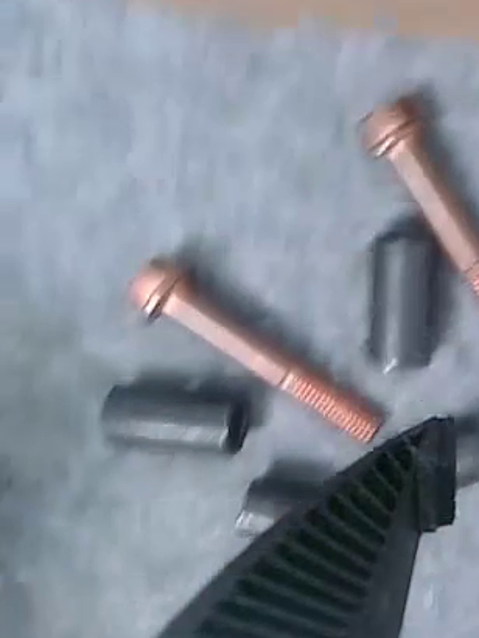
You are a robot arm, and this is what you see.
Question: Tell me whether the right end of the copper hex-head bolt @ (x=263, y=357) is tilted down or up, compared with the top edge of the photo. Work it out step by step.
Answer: Ends: right (x=375, y=432); left (x=139, y=274)
Result: down

